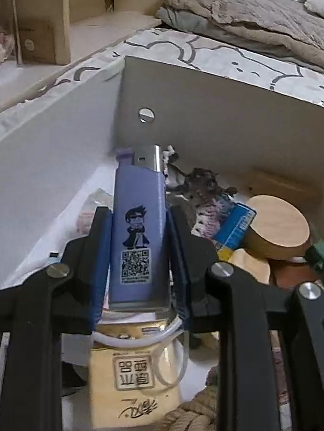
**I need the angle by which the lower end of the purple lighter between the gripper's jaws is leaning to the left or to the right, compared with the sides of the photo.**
1° right

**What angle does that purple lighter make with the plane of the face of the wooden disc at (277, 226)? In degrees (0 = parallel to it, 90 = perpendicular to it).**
11°

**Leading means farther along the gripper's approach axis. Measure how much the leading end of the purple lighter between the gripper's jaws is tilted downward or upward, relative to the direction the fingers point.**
28° up

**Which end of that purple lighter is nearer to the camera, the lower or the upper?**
Lower

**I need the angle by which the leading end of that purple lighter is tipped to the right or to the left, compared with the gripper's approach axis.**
0°

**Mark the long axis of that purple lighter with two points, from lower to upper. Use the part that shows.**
(140, 311) and (138, 145)

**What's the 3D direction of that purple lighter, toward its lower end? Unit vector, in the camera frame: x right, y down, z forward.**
x=0.06, y=0.85, z=-0.53

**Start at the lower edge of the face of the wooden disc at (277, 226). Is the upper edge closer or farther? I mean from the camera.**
Farther

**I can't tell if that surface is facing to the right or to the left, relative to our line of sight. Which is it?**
Right

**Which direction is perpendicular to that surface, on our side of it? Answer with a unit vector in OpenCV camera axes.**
x=0.21, y=-0.68, z=-0.70

